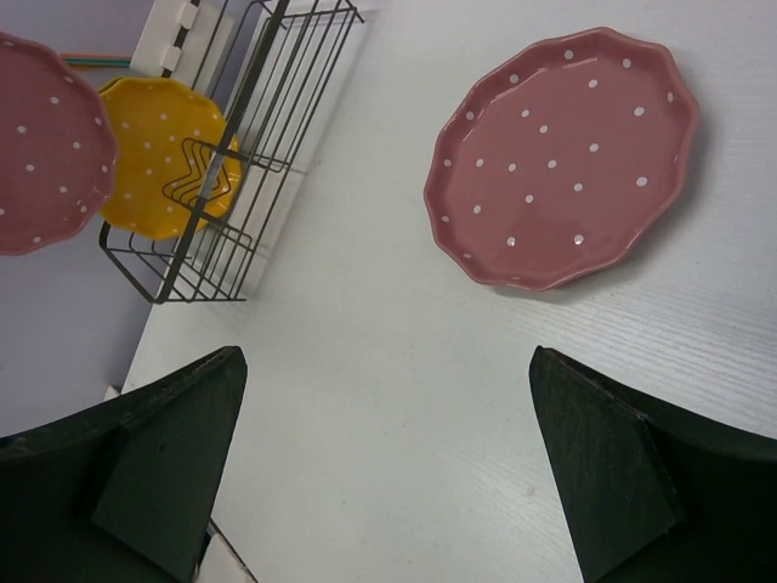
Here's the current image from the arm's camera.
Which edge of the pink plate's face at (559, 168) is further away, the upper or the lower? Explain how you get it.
Normal (right, down, forward): [-0.65, -0.23, -0.73]
Result: upper
